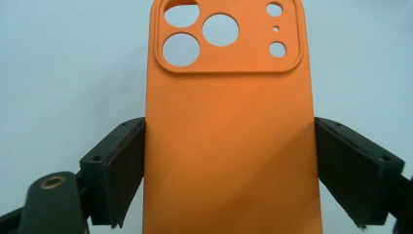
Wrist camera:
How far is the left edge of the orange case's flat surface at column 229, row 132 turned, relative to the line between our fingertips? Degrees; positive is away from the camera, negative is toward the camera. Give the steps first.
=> Normal (right, down, forward): [0.00, -0.13, -0.99]
Line between the fingertips: [1.00, 0.00, 0.00]
Result: 0
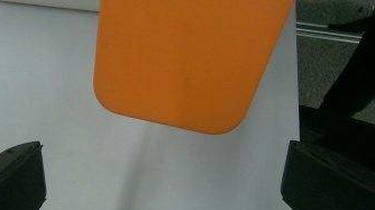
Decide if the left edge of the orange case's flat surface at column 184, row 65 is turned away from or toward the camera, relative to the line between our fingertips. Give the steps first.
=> Normal (right, down, forward): [0.05, 0.32, -0.95]
Line between the fingertips: [0.98, 0.01, 0.20]
Result: away from the camera
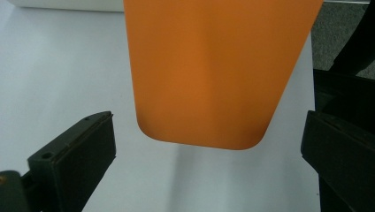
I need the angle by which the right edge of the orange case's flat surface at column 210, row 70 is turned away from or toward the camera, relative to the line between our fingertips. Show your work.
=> Normal (right, down, forward): [-0.10, 0.59, -0.80]
Line between the fingertips: [1.00, 0.00, 0.00]
Result: 6 degrees toward the camera
